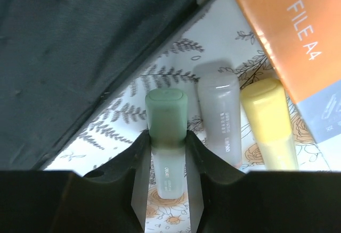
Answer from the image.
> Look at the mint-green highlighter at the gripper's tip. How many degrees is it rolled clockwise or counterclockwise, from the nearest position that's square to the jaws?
CCW by 1 deg.
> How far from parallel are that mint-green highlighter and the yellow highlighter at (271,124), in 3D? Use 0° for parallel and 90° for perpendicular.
26 deg.
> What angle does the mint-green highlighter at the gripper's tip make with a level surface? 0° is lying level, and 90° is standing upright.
1 deg.
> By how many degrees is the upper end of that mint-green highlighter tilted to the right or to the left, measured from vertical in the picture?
Left by 2 deg.
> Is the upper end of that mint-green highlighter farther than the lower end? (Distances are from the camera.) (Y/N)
N
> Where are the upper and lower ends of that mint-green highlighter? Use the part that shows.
(166,88) and (171,198)
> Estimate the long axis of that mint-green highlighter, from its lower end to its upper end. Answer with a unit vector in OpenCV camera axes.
x=-0.02, y=-0.77, z=-0.63
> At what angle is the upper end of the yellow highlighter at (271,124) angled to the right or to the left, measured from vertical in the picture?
Left by 16 deg.
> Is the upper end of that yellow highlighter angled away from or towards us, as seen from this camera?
Towards.
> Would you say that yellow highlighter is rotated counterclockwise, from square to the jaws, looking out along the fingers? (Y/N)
Y
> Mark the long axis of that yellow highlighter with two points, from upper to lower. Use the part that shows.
(259,80) and (284,171)
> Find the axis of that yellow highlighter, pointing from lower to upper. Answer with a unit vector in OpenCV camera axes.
x=-0.46, y=-0.66, z=-0.60
